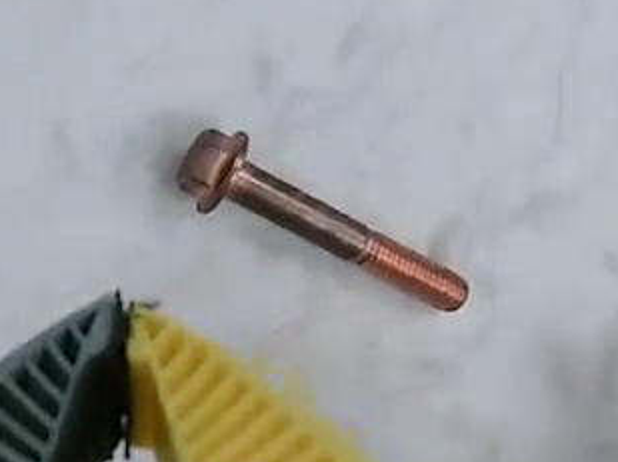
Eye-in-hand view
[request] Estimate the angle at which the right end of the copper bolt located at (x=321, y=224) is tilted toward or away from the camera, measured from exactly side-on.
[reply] 21 degrees away from the camera
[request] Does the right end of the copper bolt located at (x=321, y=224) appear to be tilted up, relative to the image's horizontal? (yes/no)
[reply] No
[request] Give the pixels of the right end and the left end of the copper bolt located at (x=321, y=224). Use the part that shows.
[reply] (x=466, y=301) and (x=186, y=152)
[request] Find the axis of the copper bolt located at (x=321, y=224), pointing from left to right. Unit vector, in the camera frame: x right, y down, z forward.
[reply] (0.83, 0.44, 0.33)
